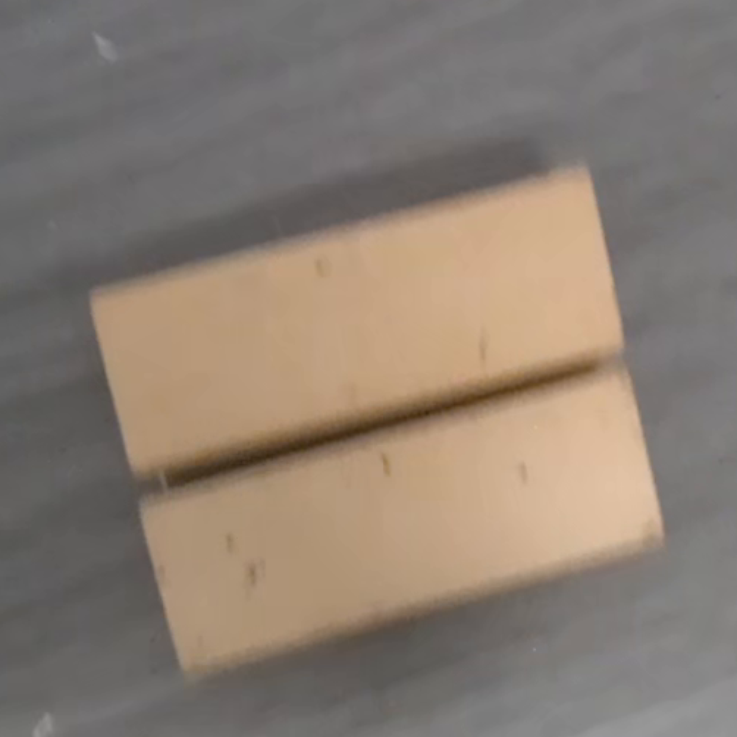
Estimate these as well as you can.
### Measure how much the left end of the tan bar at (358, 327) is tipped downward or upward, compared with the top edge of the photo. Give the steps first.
Ends: left (110, 396); right (611, 258)
Result: down by 15°

